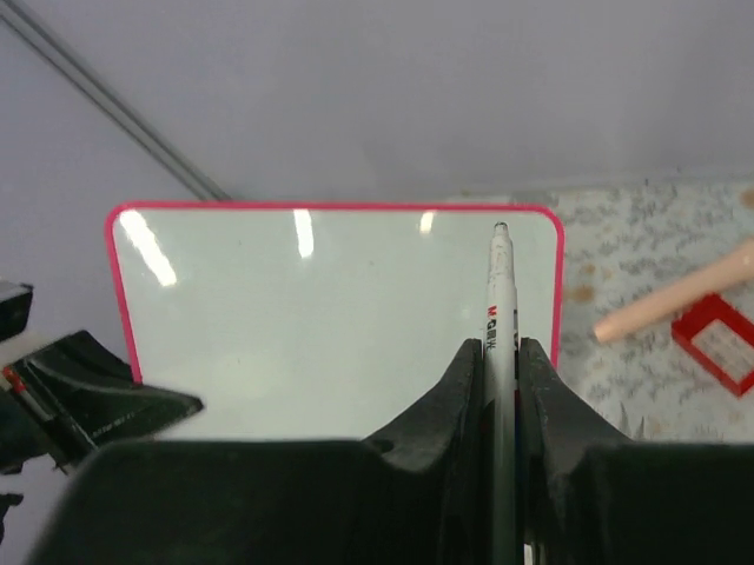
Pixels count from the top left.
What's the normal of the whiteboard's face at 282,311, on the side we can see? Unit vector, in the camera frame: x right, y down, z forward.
x=-0.22, y=0.24, z=-0.95
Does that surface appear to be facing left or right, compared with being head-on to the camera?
Left
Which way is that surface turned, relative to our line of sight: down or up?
Down
